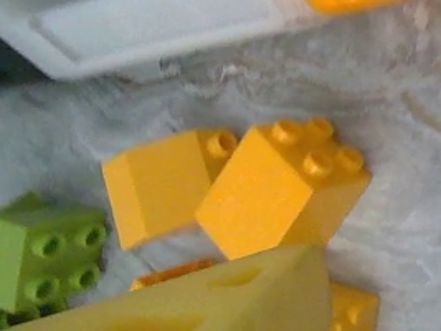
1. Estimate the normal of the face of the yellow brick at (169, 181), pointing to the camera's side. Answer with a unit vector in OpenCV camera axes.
x=-0.04, y=-0.16, z=-0.99
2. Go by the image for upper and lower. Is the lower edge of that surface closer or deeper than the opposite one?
closer
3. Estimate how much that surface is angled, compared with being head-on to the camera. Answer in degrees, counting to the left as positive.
6
